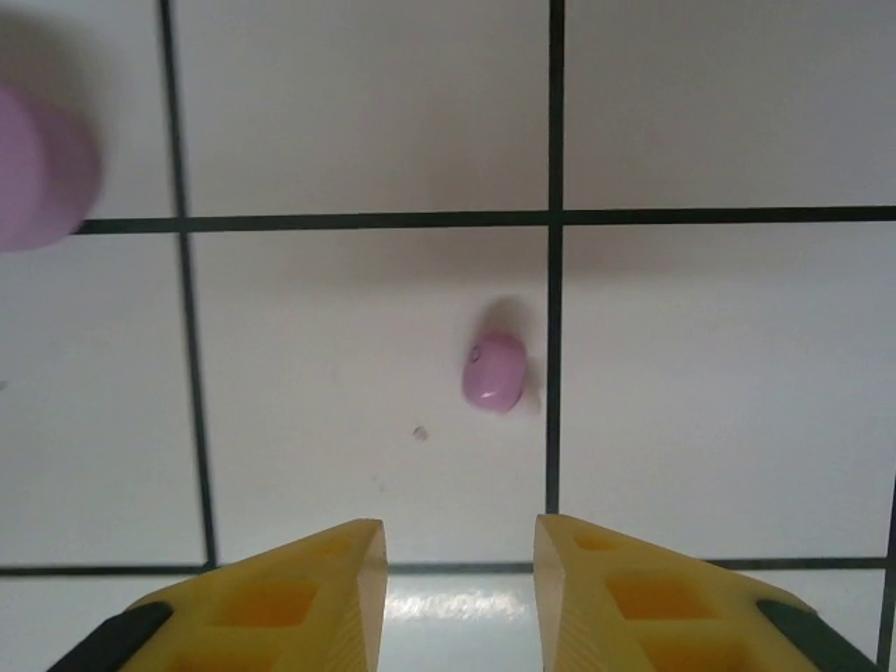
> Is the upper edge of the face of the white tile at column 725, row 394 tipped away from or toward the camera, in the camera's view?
toward
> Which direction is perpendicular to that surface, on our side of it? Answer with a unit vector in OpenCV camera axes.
(-0.01, 0.14, -0.99)
